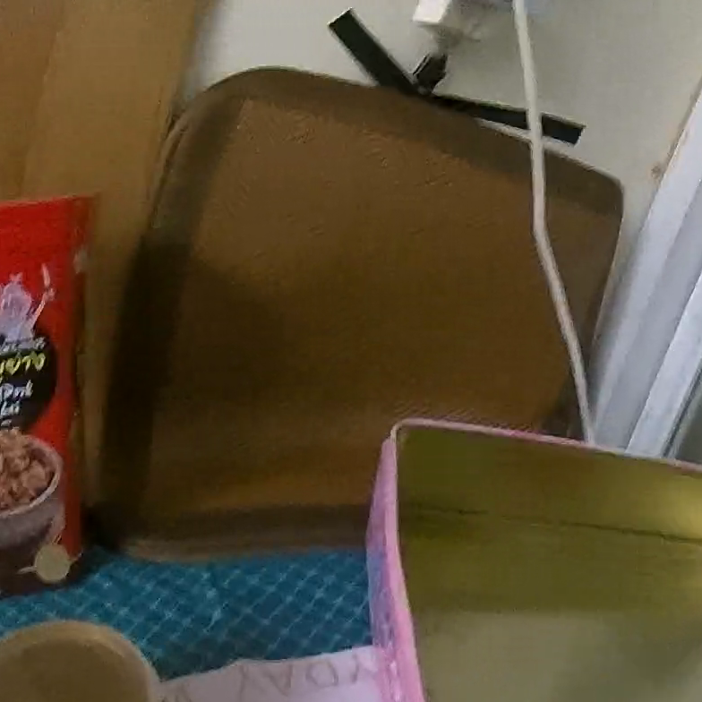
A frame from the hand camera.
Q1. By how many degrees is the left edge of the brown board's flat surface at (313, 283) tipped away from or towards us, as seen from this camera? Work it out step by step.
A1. Normal (right, down, forward): [0.27, 0.26, -0.93]
Result: towards by 12°

